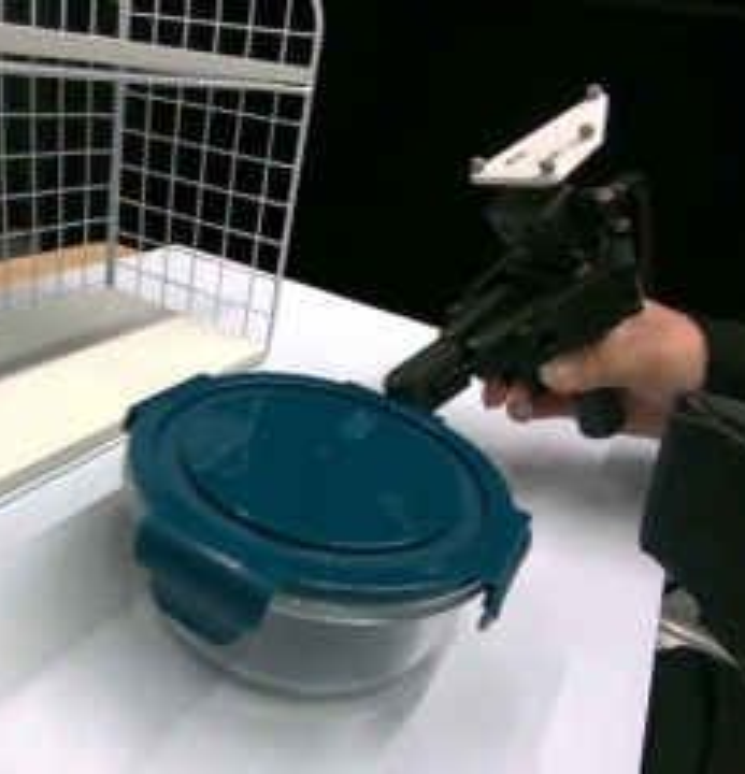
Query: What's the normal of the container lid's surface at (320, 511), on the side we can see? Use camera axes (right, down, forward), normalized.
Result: [0.25, -0.88, -0.40]
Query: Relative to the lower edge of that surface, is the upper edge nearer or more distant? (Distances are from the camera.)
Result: More distant
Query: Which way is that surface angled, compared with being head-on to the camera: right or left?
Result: Right
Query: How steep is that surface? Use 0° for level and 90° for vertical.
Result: 2°
